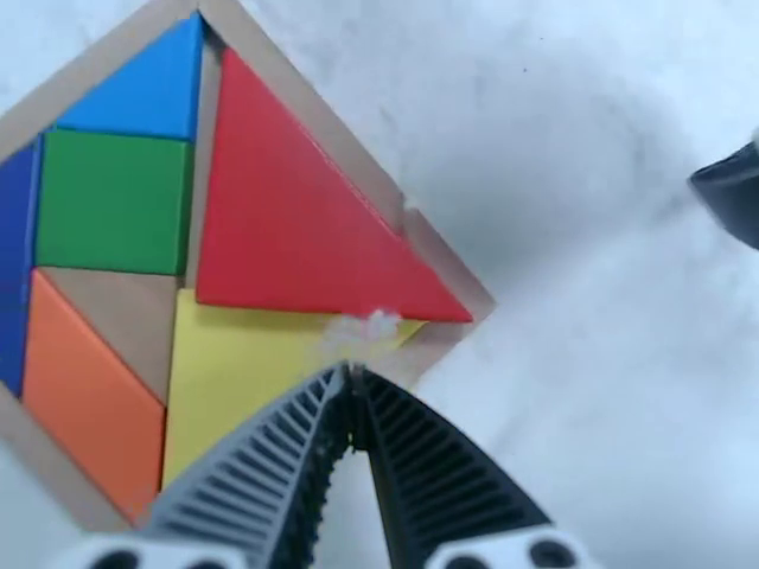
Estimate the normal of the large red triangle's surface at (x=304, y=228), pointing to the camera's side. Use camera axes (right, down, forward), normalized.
x=0.12, y=-0.04, z=-0.99
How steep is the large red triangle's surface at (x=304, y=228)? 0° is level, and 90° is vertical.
7°
